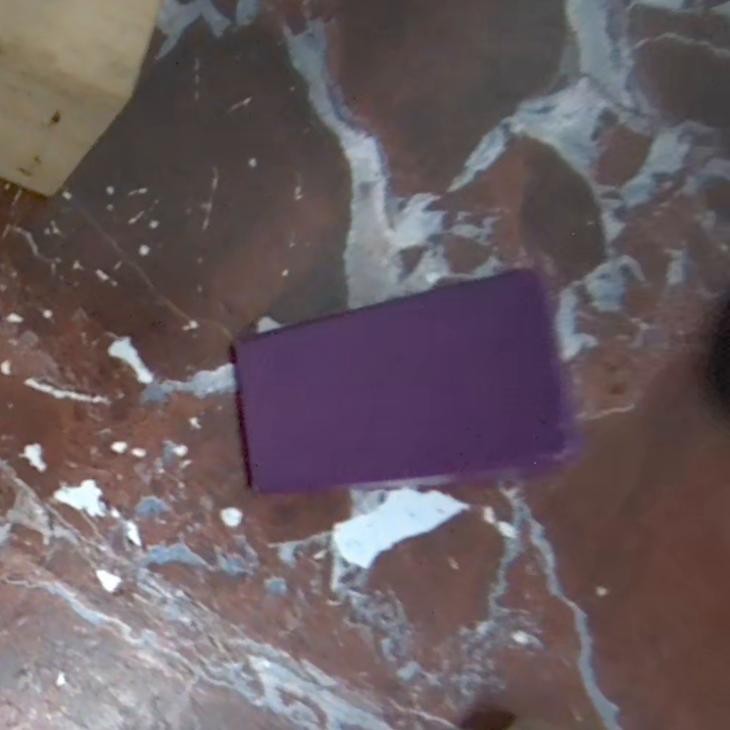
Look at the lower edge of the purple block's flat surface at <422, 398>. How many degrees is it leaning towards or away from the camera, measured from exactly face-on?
Towards by 2°.
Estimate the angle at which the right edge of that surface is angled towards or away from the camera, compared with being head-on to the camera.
Away by 3°.
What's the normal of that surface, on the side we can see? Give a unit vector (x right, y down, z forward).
(0.01, -0.07, -1.00)
